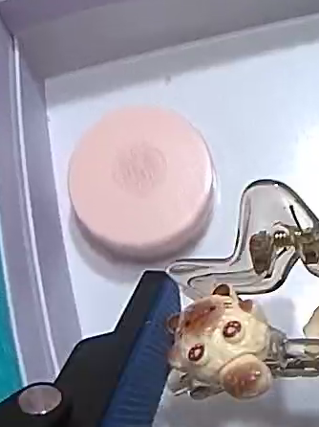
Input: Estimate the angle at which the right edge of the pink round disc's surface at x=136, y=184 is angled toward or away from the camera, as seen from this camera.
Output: toward by 11°
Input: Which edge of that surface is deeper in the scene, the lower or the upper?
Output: upper
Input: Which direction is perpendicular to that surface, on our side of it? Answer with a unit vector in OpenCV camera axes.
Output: [-0.14, -0.29, -0.95]
